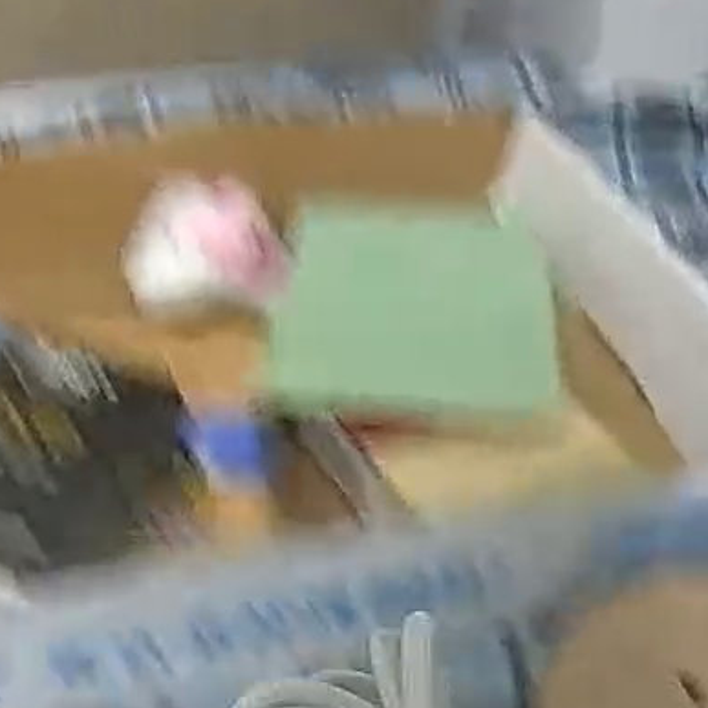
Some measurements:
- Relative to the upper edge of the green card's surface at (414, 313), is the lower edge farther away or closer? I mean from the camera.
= closer
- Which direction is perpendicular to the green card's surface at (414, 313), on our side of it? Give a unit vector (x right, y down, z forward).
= (0.07, -0.80, -0.59)
